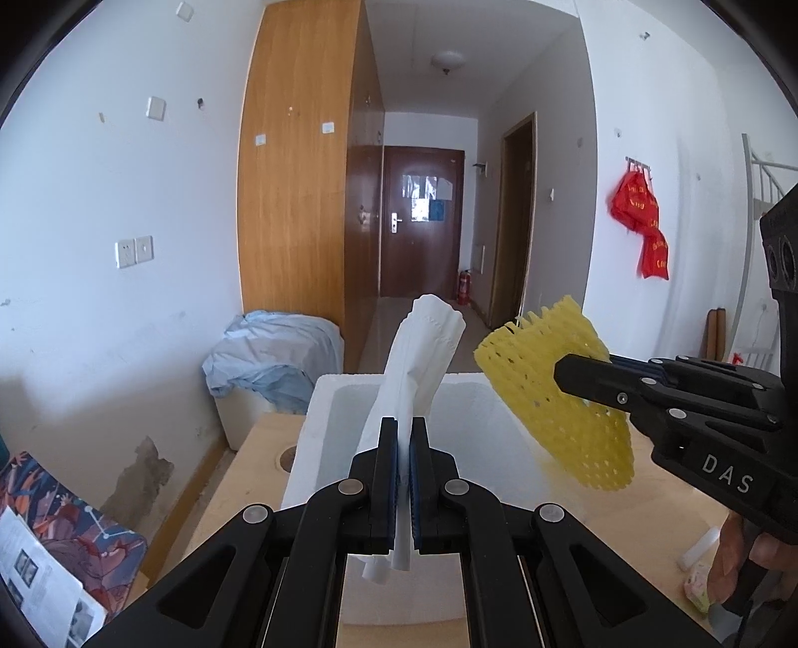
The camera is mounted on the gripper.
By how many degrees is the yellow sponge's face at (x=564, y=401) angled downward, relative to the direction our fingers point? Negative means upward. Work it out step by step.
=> Normal (right, down, forward): [-0.63, 0.17, -0.76]
Fingers: [-0.01, -0.19, 0.98]
Result: 2
